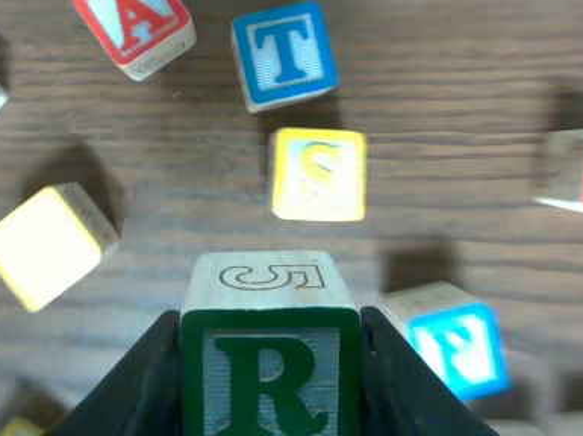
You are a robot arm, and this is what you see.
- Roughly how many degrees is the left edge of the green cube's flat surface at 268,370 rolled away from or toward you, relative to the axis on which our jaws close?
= 3° toward
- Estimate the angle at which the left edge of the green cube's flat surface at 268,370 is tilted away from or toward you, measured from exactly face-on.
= 4° toward
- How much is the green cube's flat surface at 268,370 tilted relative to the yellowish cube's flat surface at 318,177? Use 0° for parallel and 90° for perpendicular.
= 6°
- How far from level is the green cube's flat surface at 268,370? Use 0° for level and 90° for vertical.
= 6°
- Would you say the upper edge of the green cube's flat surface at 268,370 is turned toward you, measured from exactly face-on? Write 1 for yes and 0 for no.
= 1
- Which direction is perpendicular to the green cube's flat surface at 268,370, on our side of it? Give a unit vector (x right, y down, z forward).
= (0.11, 0.21, -0.97)
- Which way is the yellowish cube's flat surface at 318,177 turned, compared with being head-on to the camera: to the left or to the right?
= right
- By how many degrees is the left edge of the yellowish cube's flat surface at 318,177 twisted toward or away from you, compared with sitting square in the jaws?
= 4° toward
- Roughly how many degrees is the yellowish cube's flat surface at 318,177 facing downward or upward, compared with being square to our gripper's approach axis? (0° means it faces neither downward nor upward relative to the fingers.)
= 26° up
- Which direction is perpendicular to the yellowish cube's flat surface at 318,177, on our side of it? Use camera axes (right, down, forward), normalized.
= (0.13, 0.12, -0.98)
